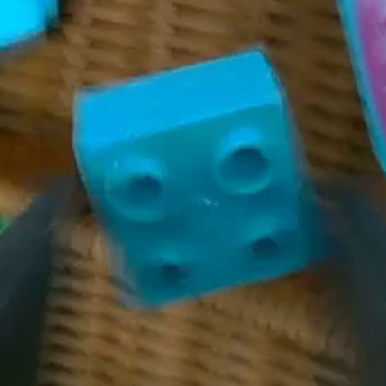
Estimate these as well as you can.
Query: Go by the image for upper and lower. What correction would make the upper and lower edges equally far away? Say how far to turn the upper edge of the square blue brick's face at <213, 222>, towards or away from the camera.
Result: turn it 29° away from the camera
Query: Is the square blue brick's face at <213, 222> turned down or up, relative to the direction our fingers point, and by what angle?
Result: 30° up
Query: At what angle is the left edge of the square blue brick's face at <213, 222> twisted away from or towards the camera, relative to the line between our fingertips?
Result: 4° towards
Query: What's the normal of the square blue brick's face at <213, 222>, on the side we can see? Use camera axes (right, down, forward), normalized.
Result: [0.06, 0.45, -0.89]
